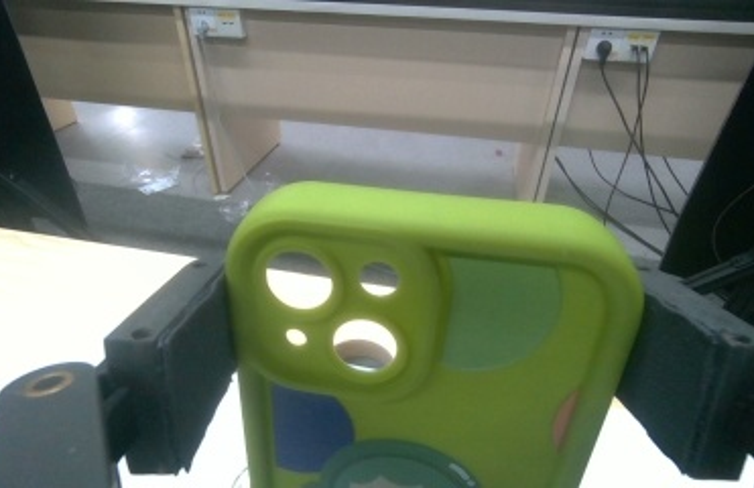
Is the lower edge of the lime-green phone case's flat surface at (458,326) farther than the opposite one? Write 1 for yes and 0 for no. 1
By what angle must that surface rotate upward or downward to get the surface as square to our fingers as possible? Turn it up by 6 degrees.
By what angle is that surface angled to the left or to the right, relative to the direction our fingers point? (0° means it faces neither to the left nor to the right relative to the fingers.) Left by 8 degrees.
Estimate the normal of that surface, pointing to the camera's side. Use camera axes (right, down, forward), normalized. (-0.13, 0.39, -0.91)
